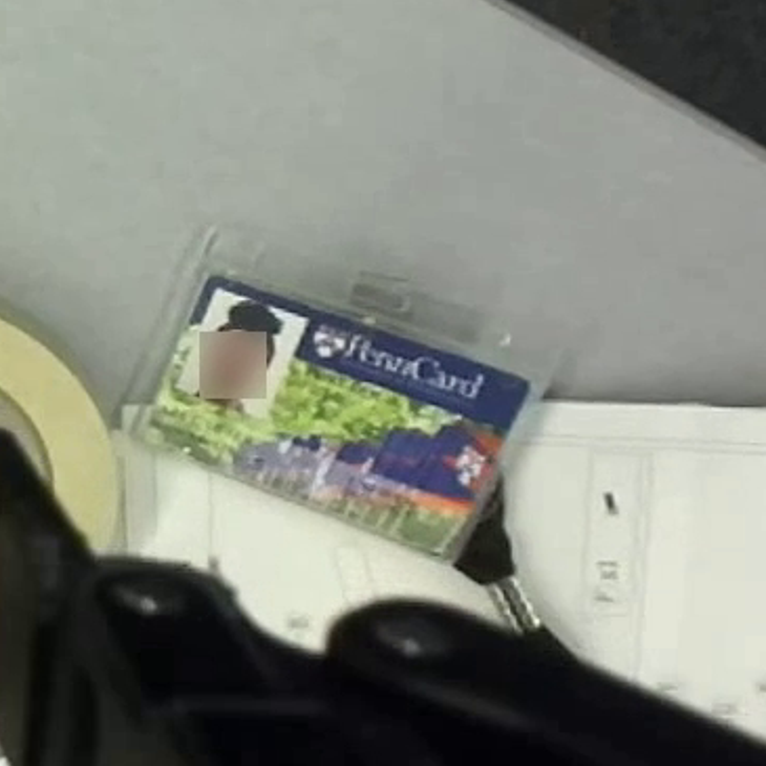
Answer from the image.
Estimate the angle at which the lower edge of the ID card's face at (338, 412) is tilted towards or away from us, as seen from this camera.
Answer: Away by 15 degrees
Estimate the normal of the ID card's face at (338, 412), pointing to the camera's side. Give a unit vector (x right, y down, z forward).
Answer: (0.06, 0.24, -0.97)
